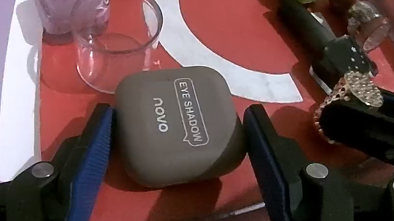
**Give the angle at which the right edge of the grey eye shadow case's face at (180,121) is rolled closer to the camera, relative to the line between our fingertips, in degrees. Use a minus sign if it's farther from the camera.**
-8

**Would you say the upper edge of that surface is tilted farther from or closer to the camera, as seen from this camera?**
Farther.

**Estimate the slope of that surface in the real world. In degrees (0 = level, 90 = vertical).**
4°.

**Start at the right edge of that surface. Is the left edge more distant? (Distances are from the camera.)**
Nope.

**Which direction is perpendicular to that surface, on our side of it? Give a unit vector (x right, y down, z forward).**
(0.20, -0.45, -0.87)

